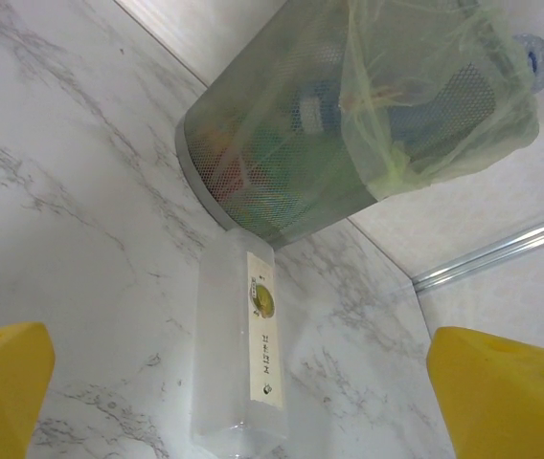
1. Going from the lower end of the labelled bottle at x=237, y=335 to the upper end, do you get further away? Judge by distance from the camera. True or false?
True
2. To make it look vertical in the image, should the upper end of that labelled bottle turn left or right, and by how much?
Turn it 2° right
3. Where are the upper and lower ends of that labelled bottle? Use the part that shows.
x=233, y=229 and x=241, y=458
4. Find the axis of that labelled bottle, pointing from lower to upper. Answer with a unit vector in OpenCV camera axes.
x=-0.09, y=-0.77, z=0.63
